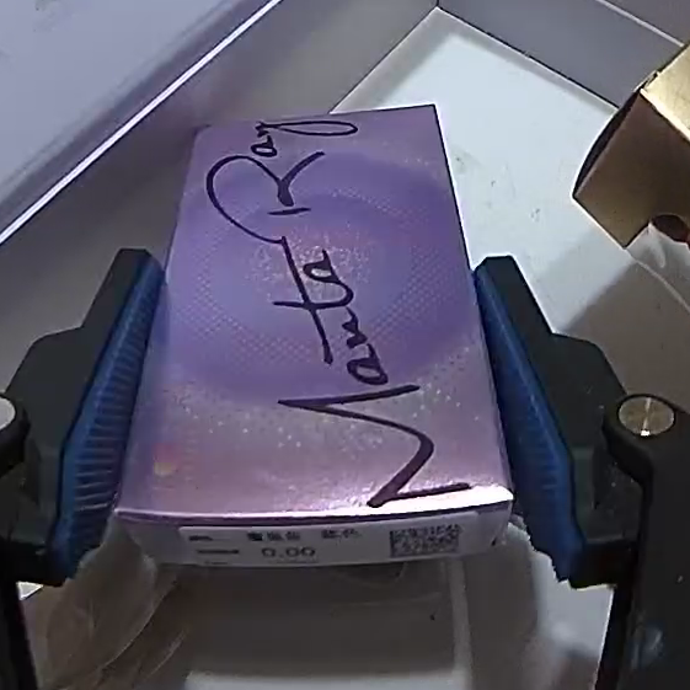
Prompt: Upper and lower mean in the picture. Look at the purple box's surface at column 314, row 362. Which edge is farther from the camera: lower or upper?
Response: upper

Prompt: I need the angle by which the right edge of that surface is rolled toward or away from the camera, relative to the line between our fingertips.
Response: toward by 5°

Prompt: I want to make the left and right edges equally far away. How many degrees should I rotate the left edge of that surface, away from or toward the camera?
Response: turn it toward the camera by 4°

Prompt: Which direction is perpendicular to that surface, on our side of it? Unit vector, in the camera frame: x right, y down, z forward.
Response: [-0.04, -0.55, -0.84]

